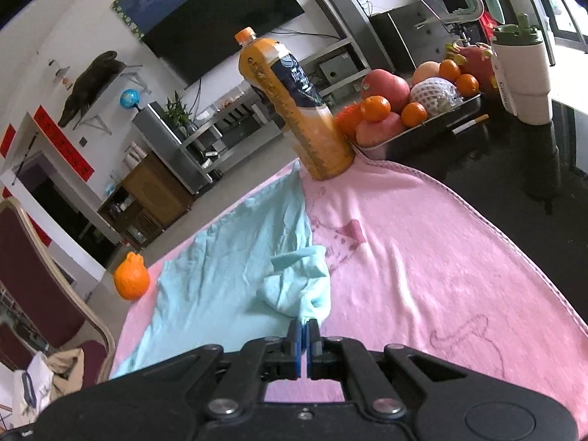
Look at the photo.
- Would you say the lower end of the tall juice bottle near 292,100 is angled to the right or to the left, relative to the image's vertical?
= right
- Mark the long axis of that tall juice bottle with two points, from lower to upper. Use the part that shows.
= 337,175 and 244,29
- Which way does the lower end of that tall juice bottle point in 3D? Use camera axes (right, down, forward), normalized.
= [0.51, 0.72, 0.47]
